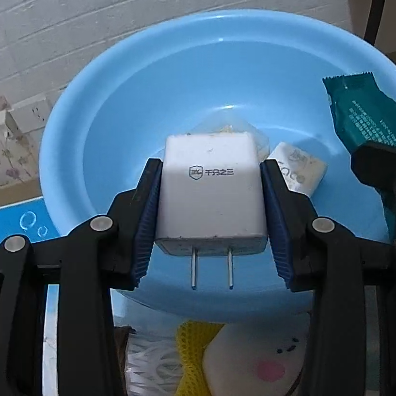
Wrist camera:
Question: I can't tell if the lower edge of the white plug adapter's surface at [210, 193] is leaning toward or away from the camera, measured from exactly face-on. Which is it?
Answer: toward

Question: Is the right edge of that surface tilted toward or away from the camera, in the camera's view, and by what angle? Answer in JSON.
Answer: {"direction": "toward", "degrees": 2}

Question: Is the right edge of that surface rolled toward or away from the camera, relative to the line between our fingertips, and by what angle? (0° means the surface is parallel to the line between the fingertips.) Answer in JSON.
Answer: {"direction": "toward", "degrees": 3}

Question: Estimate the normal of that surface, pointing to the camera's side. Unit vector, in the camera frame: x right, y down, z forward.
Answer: [-0.07, -0.35, -0.94]

